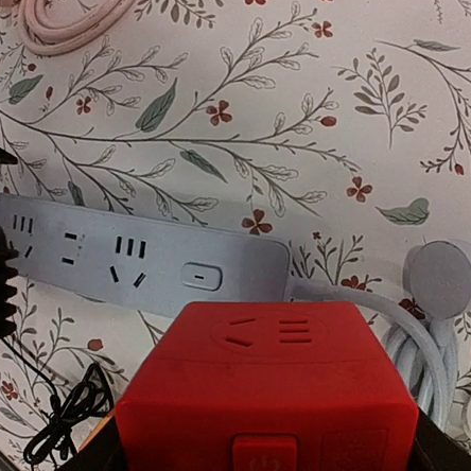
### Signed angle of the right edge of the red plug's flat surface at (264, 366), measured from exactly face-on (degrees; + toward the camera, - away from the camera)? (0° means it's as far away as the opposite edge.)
0

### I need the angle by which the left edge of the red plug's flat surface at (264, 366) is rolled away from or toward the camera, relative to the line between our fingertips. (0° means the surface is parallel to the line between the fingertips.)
Toward by 1 degree

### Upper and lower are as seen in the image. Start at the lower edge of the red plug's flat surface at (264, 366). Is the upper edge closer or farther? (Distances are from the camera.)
Farther

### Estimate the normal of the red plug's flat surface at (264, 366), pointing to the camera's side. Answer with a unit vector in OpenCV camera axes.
[-0.01, -0.99, -0.16]

